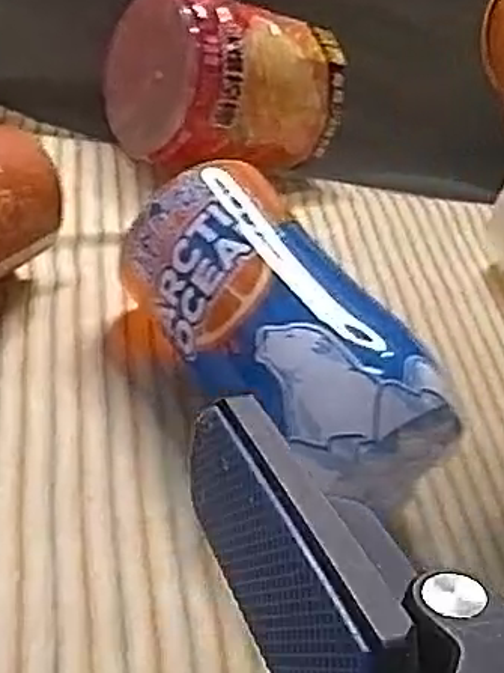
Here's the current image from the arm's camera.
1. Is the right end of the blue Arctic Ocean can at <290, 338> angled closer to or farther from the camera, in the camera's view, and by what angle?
31° closer to the camera
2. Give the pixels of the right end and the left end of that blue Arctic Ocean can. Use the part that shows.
<427, 476> and <148, 201>
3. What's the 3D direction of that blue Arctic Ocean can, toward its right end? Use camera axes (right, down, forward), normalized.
[0.61, 0.60, -0.52]
